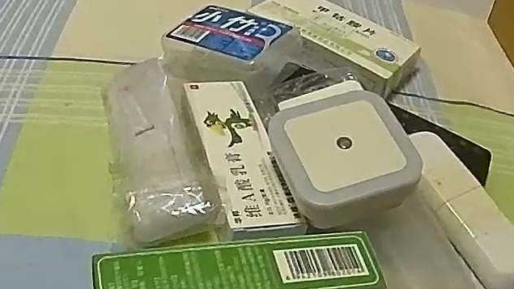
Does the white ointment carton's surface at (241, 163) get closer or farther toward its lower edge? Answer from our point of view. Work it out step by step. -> Normal (right, down, forward): x=0.15, y=-0.77, z=-0.62
Result: Closer.
